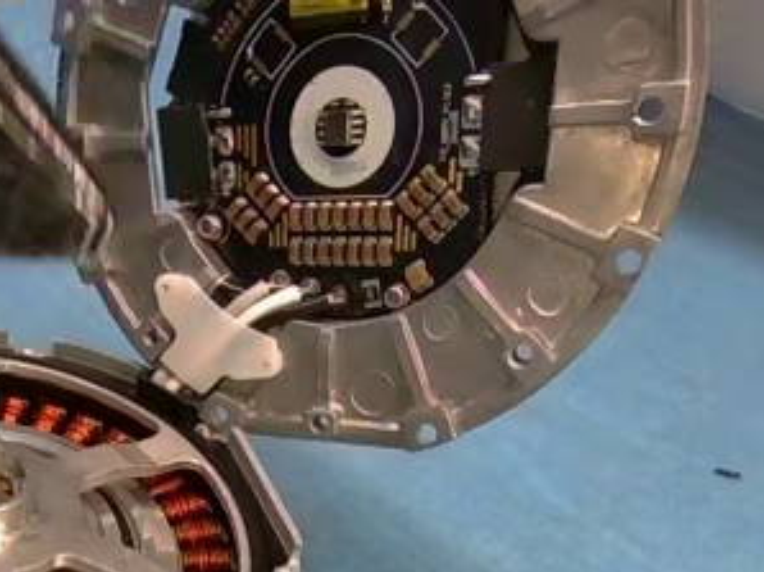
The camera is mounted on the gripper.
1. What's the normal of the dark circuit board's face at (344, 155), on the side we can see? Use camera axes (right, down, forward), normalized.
(-0.26, 0.12, -0.96)
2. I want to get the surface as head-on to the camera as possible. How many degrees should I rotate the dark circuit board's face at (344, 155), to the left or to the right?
turn it 17 degrees to the right
